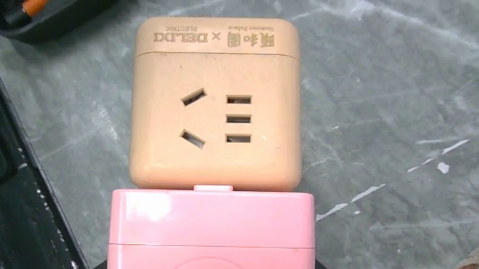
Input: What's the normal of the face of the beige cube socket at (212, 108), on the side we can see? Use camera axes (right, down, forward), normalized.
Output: (0.03, -0.33, -0.94)
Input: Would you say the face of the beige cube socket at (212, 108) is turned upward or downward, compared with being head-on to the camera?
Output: upward
